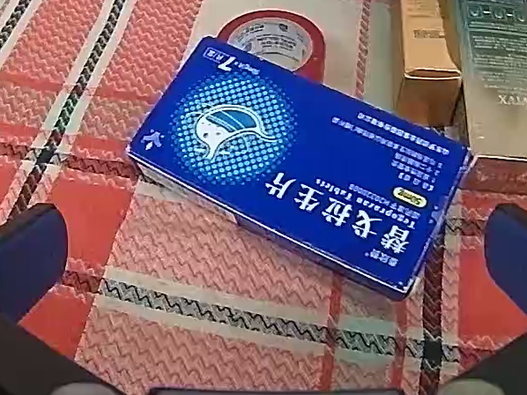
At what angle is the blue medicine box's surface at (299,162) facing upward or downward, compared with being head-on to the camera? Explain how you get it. Normal (right, down, forward): [-0.09, -0.34, -0.94]
Result: 23 deg up.
